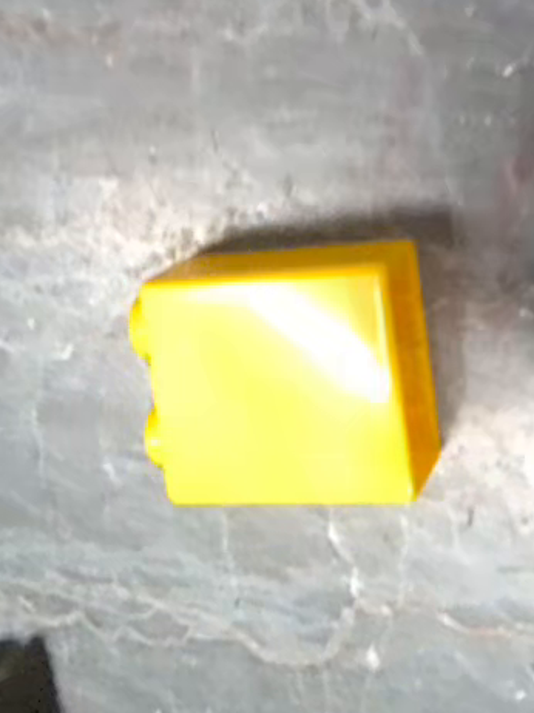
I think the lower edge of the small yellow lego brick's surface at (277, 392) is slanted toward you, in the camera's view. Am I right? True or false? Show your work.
Normal (right, down, forward): (-0.38, 0.34, -0.86)
Result: false

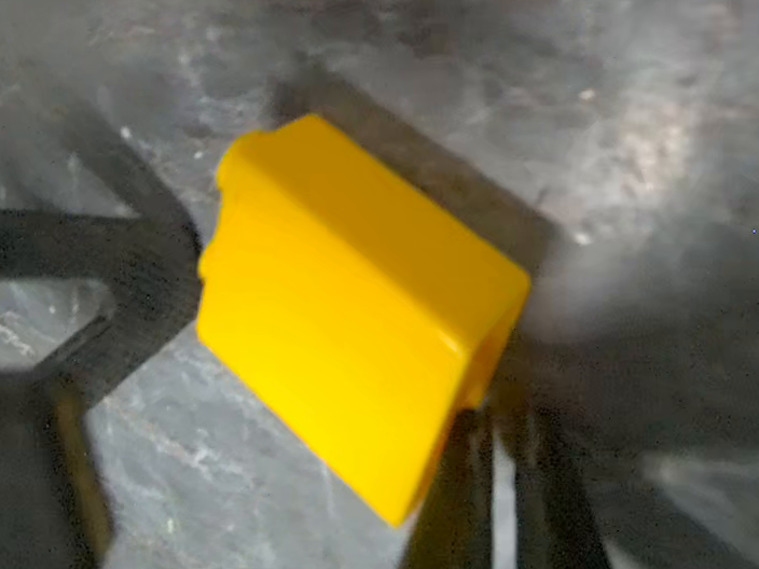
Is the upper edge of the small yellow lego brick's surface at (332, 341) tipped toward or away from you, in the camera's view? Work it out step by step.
Normal (right, down, forward): (-0.61, 0.37, -0.70)
Result: toward

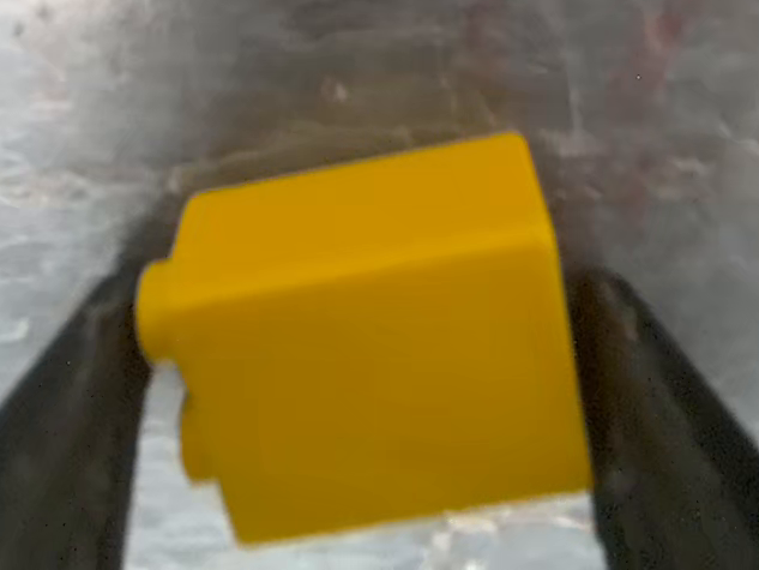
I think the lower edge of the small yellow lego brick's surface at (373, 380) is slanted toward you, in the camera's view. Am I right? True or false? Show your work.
Normal (right, down, forward): (-0.02, 0.62, -0.79)
Result: false

